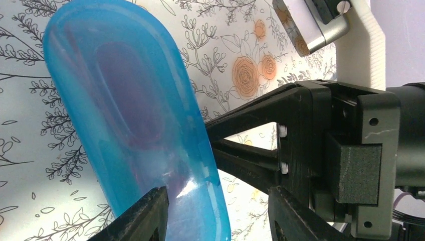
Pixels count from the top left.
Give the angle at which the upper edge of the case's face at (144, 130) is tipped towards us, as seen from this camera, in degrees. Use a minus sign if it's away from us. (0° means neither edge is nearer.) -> 8
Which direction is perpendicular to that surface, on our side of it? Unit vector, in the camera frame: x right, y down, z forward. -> x=0.35, y=0.09, z=-0.93
